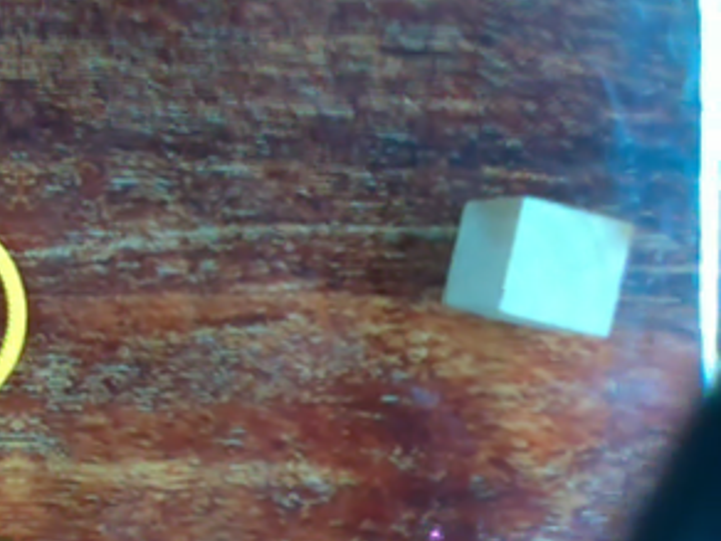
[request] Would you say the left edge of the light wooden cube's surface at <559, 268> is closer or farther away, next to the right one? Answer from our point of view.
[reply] closer
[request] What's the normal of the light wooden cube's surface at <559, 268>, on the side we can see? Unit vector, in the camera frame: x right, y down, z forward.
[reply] (0.38, 0.05, -0.92)
